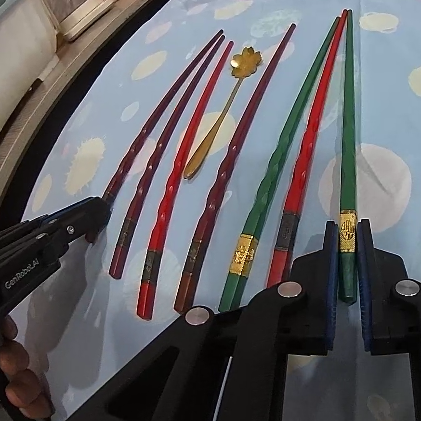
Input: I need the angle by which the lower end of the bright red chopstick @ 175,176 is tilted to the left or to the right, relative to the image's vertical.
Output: to the left by 18°
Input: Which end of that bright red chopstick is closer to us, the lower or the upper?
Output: the lower end
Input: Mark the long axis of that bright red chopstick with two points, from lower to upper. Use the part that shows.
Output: 143,318 and 232,41
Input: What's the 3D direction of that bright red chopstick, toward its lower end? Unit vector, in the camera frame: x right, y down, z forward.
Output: (-0.22, 0.90, -0.38)
